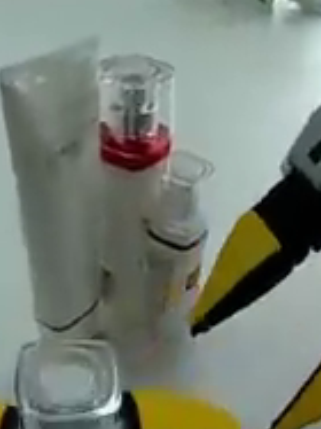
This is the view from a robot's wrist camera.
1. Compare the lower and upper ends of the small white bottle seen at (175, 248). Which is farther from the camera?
lower
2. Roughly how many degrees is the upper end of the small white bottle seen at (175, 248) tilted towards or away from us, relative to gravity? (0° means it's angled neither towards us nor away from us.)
4 deg away
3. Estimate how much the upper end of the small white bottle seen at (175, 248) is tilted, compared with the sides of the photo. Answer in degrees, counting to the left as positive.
-5
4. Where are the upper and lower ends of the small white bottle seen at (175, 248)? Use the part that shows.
(182, 152) and (164, 343)
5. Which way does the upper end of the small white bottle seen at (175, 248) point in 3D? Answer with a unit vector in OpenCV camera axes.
(0.05, -0.84, -0.54)
